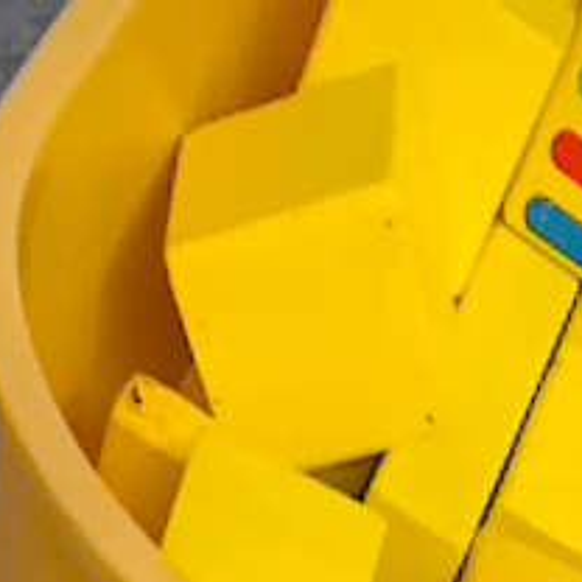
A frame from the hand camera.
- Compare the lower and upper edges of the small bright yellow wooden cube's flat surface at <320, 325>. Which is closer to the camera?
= upper
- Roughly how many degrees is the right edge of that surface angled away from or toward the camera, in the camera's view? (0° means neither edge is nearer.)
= away by 1°
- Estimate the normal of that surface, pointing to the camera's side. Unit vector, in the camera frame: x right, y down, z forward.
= (0.01, 0.36, -0.93)
